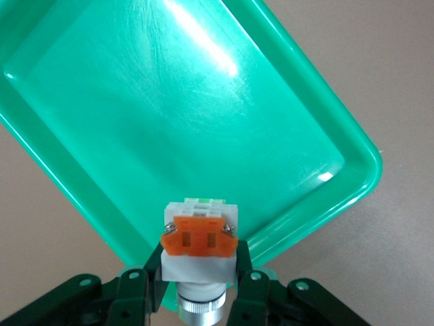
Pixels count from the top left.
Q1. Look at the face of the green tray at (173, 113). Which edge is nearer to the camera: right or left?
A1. Right.

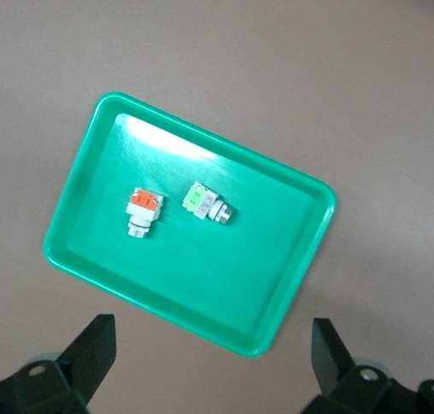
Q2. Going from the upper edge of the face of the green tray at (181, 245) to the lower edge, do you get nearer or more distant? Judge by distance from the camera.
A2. More distant.

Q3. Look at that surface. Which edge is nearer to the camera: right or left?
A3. Right.

